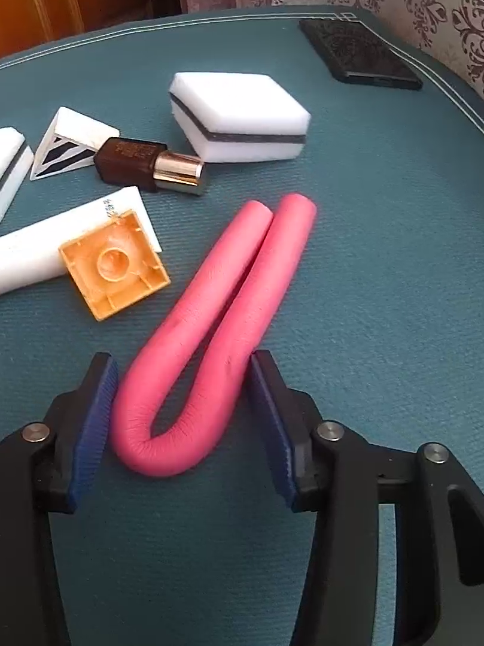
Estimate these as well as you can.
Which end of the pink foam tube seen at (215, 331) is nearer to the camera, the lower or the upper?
the lower end

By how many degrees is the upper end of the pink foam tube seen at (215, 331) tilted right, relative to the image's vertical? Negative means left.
31

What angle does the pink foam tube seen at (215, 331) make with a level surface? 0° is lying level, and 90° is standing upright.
5 deg

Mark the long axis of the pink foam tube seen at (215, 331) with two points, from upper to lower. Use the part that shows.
(294, 191) and (128, 467)

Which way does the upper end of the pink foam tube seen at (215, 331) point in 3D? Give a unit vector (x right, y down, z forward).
(0.47, -0.82, 0.32)

